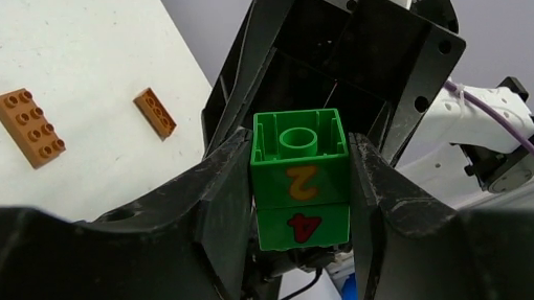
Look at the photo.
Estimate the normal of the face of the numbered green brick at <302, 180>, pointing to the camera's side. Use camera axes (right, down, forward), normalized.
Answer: x=0.02, y=0.51, z=-0.86
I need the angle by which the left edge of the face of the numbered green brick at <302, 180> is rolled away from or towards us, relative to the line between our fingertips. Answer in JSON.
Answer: {"direction": "towards", "degrees": 8}
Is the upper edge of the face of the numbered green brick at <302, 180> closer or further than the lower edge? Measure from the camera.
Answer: Closer
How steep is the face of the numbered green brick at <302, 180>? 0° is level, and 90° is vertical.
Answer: 86 deg
